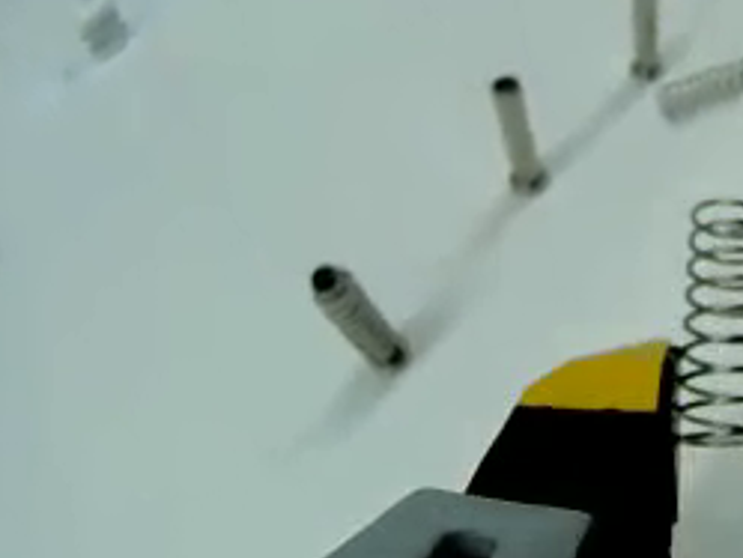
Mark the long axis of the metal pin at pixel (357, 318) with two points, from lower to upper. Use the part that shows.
(399, 364) and (317, 270)
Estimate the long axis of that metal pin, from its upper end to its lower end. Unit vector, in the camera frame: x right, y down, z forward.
[0.38, 0.50, 0.78]
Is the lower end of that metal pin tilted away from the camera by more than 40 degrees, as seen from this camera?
Yes
